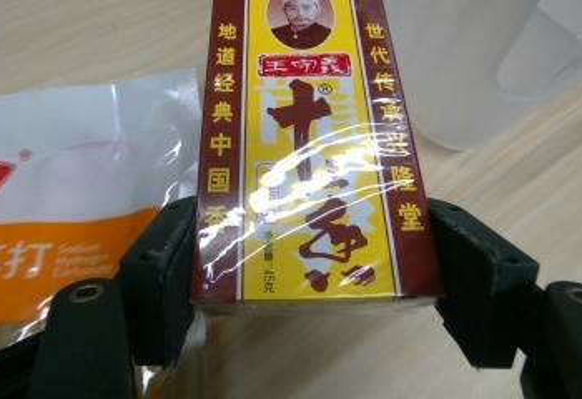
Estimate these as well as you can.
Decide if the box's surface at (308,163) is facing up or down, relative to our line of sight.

up

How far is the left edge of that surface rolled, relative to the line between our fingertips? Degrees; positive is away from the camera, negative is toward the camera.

-1

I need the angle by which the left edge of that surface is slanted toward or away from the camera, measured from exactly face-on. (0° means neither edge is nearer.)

6° toward the camera

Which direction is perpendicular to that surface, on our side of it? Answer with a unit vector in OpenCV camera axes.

x=0.05, y=-0.36, z=-0.93

